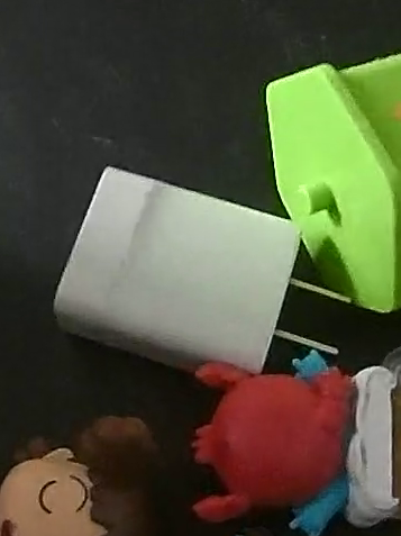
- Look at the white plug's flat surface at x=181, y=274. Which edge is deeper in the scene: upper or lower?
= the upper edge
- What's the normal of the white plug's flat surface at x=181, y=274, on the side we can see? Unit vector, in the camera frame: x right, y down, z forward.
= [0.03, -0.38, -0.92]
